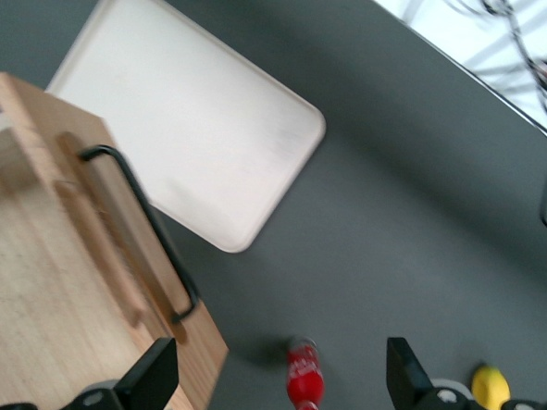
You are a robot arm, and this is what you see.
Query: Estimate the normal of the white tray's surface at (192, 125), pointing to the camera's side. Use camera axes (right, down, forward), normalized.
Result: [-0.03, 0.05, -1.00]
